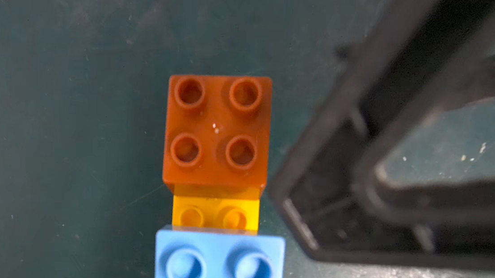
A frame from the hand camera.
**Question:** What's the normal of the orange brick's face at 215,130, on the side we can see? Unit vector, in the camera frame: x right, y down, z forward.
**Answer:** (0.08, -0.30, -0.95)

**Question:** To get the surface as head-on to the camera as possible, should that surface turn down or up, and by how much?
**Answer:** Turn it 19 degrees down

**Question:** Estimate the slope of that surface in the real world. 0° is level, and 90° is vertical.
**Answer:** 3 degrees

